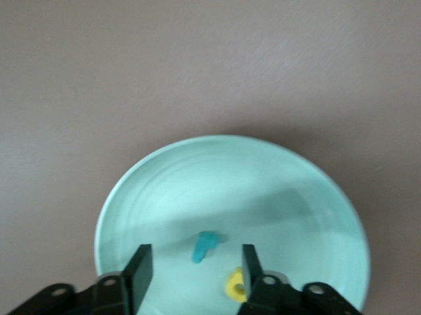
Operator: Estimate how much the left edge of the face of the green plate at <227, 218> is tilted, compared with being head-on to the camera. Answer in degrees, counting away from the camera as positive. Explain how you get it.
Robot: Normal (right, down, forward): (-0.15, 0.19, -0.97)
Result: 6
